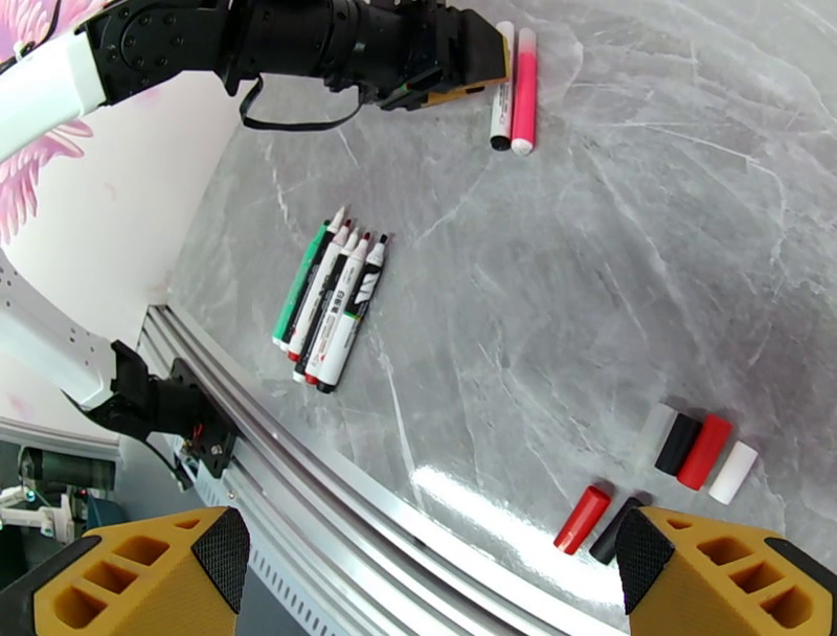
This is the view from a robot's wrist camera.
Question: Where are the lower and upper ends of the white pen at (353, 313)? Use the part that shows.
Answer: (322, 392) and (386, 235)

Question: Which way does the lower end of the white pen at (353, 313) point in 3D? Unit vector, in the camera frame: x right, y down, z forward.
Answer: (-0.39, 0.92, 0.03)

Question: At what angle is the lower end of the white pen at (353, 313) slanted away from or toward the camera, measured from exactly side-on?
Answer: Away by 4 deg

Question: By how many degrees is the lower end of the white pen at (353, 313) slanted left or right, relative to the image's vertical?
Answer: Left by 22 deg

